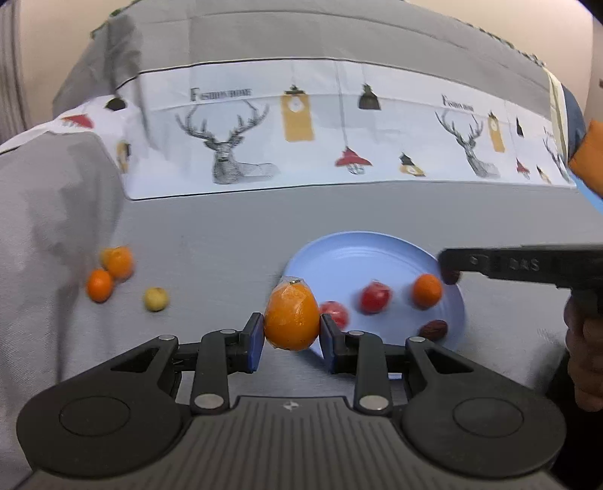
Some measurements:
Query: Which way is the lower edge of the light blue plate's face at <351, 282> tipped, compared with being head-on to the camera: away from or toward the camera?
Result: toward
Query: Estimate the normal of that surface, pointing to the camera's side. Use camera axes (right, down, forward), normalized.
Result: (0.05, -0.74, -0.67)
